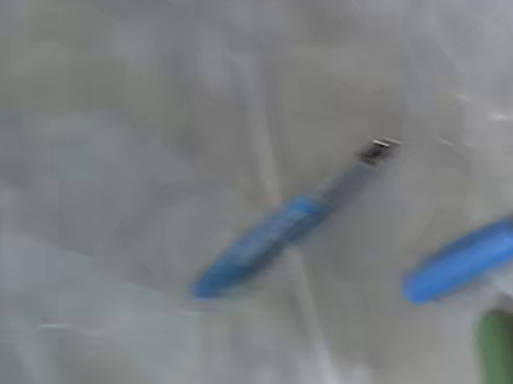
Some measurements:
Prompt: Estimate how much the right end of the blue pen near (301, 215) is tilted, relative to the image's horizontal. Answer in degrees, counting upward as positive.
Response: 37

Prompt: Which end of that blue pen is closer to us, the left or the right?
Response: right

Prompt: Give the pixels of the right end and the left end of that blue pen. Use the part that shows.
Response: (395, 144) and (195, 296)

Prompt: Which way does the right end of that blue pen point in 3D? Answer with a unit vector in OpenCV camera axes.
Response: (0.61, -0.56, -0.56)

